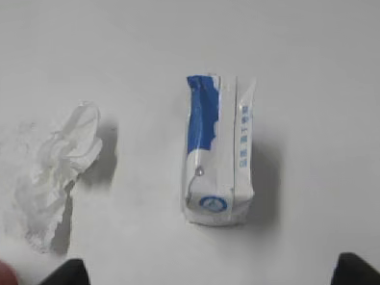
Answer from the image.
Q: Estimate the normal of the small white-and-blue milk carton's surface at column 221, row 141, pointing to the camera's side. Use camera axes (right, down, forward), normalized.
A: (0.12, -0.30, -0.95)
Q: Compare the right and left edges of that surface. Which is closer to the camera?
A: The left edge
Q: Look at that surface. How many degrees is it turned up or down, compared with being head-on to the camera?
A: 18 deg up
